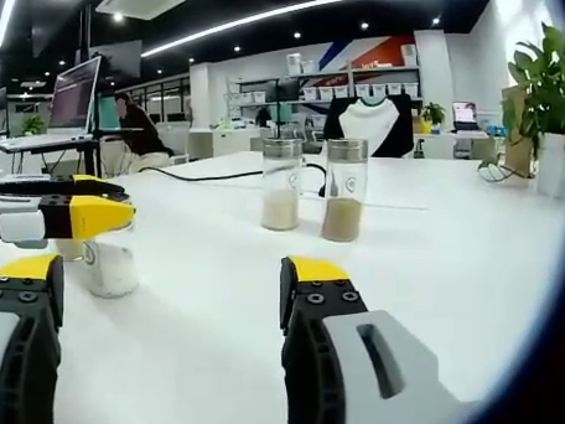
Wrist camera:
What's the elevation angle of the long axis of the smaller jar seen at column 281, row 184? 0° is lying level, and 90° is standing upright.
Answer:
89 degrees.
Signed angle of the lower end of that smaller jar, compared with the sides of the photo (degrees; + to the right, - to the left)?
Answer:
-3
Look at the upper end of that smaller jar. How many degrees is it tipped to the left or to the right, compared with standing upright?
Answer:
Right by 1 degree.
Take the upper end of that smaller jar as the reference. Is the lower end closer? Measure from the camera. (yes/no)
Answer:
No.
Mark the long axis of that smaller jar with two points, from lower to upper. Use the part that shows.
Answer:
column 277, row 230 and column 282, row 139
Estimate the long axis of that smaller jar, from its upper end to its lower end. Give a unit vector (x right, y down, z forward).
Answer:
(-0.05, 0.94, 0.33)
